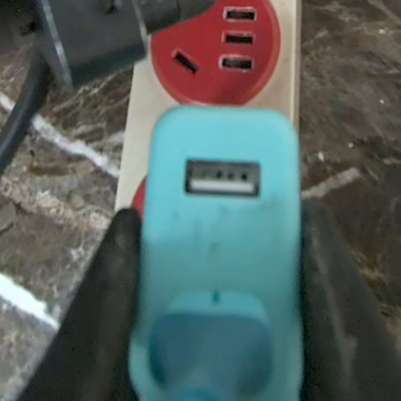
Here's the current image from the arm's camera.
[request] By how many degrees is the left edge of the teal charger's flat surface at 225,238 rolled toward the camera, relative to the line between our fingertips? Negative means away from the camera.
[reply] 0
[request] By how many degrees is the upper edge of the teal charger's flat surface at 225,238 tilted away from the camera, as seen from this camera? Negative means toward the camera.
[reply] 2
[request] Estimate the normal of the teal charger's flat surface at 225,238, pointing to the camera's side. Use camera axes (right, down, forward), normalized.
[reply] [-0.03, -0.08, -1.00]
